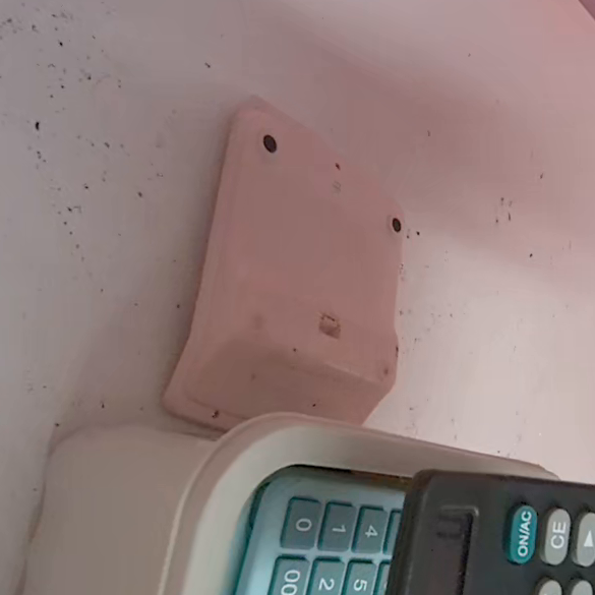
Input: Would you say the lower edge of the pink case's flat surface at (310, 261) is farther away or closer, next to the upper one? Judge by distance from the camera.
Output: Closer
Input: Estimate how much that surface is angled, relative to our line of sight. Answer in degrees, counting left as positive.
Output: -42
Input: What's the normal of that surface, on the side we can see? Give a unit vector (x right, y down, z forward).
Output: [0.63, -0.18, -0.75]
